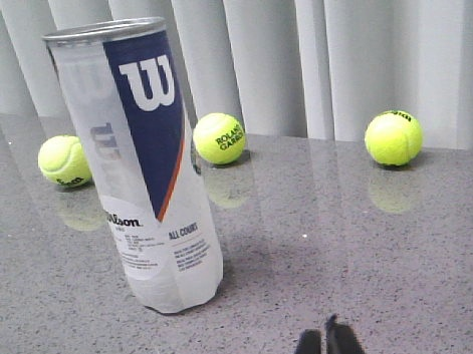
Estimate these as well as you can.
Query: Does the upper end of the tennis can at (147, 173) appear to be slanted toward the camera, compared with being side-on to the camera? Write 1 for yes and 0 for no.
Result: 1
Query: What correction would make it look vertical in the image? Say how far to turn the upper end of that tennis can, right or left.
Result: Turn it 16° right
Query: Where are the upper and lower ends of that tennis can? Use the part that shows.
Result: (104, 22) and (185, 308)
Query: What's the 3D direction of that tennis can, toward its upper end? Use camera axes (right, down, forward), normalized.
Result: (-0.14, -0.88, -0.45)
